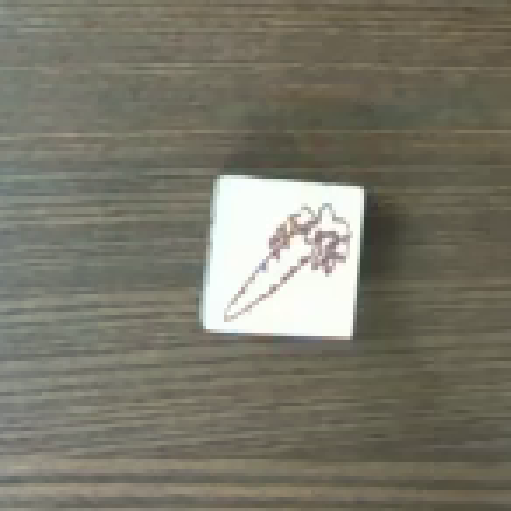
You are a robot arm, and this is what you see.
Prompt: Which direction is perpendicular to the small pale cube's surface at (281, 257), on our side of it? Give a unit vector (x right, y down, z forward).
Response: (0.07, 0.04, -1.00)

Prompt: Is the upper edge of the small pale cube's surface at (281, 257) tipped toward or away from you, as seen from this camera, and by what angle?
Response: 2 deg toward

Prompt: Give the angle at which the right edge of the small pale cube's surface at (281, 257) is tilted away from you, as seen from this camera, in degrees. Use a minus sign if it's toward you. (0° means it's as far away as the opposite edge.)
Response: 5

